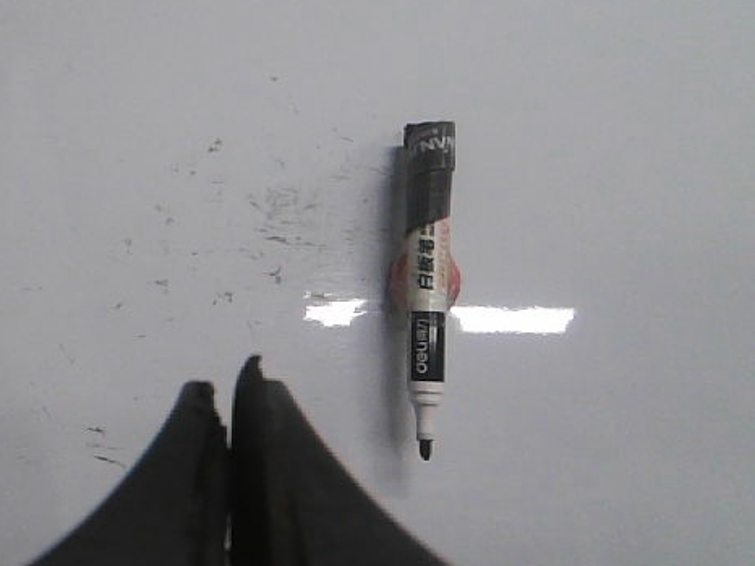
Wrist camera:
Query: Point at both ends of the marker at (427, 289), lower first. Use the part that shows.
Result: (425, 459) and (429, 122)
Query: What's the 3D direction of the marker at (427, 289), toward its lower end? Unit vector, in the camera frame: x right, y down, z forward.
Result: x=-0.02, y=0.99, z=-0.11
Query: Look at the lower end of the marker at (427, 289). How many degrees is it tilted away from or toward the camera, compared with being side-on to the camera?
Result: 6 deg toward the camera
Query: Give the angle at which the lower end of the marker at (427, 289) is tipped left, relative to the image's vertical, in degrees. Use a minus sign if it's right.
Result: 1
